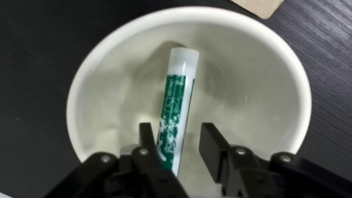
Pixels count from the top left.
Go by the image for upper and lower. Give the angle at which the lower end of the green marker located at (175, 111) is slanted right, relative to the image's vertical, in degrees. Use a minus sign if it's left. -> -9
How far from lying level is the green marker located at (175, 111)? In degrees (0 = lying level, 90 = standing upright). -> 24°.
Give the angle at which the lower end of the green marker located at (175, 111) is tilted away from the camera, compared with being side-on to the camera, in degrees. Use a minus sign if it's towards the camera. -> 6
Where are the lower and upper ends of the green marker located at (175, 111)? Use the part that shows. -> (165, 173) and (185, 47)
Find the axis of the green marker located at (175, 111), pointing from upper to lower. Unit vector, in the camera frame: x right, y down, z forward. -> (-0.15, 0.99, 0.05)
